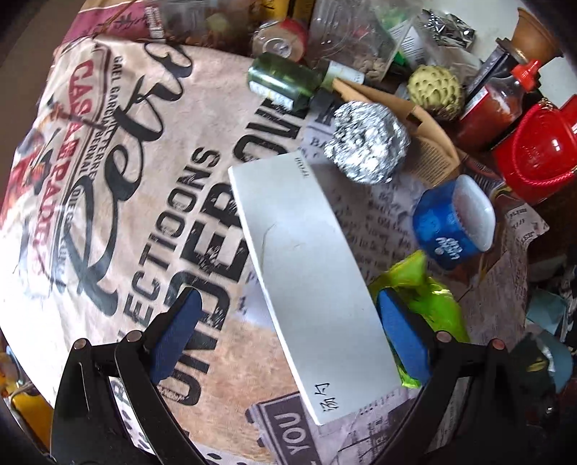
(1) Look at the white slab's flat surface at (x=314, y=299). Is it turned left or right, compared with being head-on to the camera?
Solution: Right.
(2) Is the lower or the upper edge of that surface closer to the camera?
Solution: The lower edge.
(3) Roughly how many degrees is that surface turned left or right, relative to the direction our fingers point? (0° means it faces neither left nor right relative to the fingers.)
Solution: Right by 5°.
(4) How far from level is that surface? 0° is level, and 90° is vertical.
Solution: 12°.
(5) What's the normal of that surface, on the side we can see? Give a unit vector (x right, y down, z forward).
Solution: x=0.08, y=-0.45, z=-0.89
